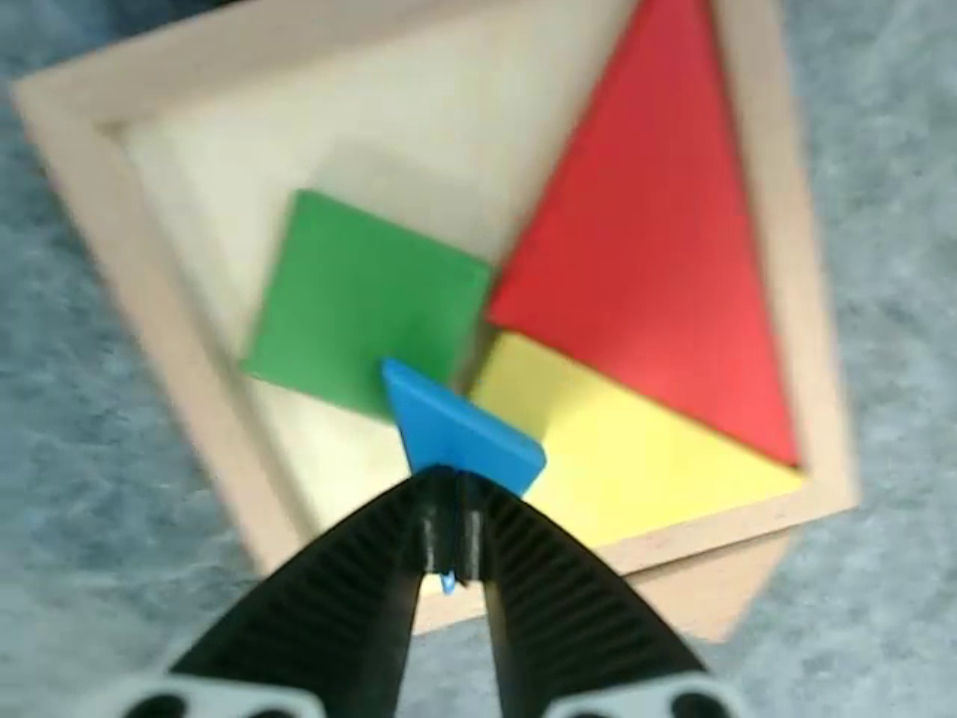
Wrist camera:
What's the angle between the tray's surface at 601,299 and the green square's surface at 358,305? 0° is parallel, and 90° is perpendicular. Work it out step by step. Normal (right, down, forward): (0.05, 0.30, -0.95)
Other normal: (0.06, 0.34, -0.94)
Result: 2°
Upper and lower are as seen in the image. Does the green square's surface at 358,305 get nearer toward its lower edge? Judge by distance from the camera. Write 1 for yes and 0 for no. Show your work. Normal (right, down, forward): (0.06, 0.34, -0.94)
Result: 0
